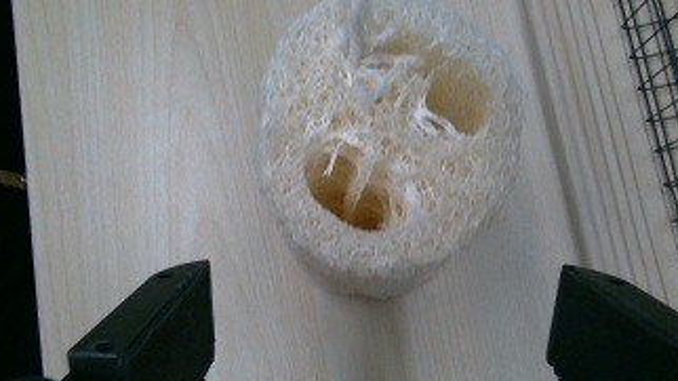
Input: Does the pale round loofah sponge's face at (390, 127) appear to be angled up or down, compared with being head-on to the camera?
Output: up
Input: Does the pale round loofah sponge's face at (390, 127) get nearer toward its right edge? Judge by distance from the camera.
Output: nope
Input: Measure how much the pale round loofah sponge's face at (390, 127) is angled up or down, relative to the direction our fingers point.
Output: 18 degrees up
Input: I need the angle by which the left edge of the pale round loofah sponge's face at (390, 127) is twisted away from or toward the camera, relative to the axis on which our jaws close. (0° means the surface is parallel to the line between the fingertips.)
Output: 5 degrees toward
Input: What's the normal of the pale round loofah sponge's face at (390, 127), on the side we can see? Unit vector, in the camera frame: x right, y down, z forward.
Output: [0.11, -0.13, -0.99]
